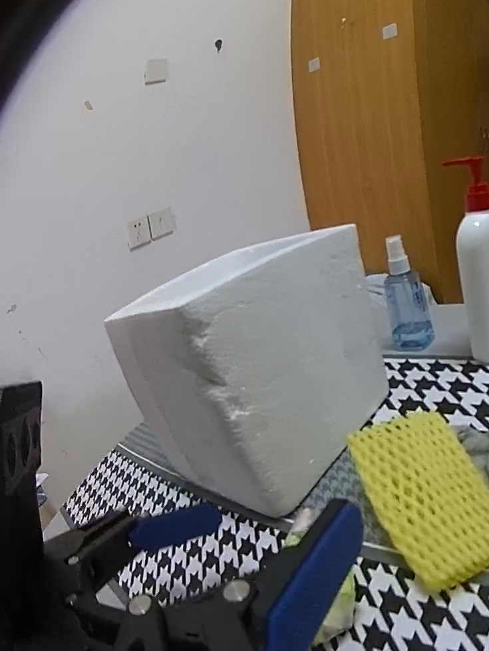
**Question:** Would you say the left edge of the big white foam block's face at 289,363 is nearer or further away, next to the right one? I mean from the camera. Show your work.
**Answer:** Normal (right, down, forward): (0.60, -0.01, -0.80)
Result: nearer

